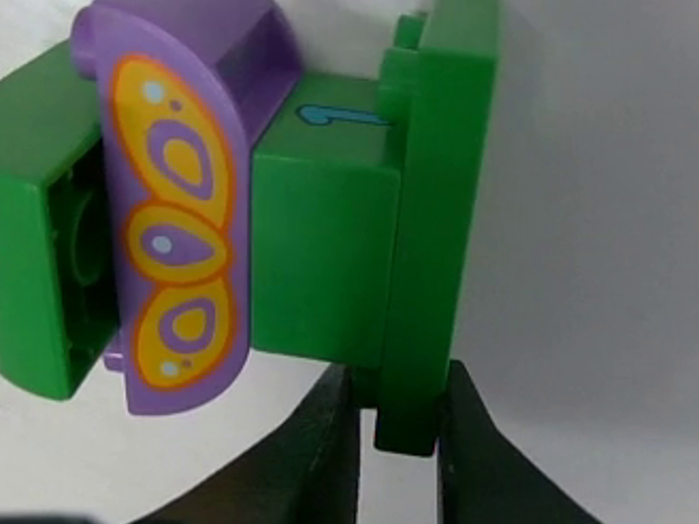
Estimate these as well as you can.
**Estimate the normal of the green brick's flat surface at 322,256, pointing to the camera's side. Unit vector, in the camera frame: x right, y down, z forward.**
x=-0.15, y=0.51, z=-0.85

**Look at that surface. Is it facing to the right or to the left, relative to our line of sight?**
To the left.

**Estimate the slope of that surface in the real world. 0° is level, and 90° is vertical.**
1°.

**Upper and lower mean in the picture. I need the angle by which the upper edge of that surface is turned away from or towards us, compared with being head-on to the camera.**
Towards us by 31°.

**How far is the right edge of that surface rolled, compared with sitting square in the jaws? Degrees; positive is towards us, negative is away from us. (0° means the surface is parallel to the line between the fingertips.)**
3

